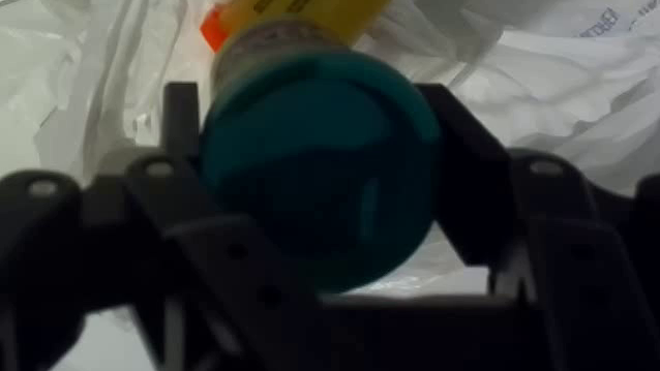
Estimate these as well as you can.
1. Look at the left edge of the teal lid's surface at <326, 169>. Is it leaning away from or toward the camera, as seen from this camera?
Toward the camera.
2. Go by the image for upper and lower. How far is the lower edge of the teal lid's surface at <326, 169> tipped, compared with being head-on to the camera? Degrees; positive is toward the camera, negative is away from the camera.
-13
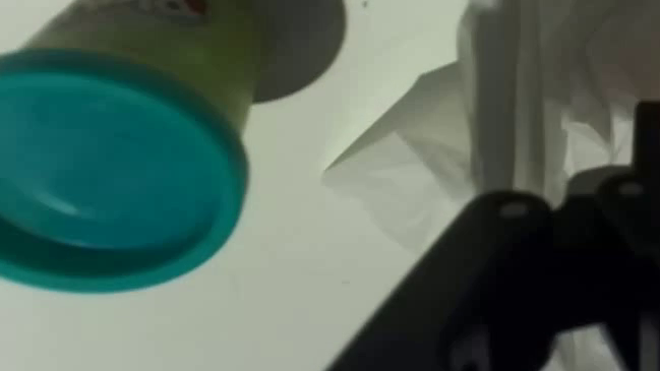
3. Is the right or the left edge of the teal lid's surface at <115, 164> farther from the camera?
The left edge.
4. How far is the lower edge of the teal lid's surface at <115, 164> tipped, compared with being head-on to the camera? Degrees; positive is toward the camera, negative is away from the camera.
-44
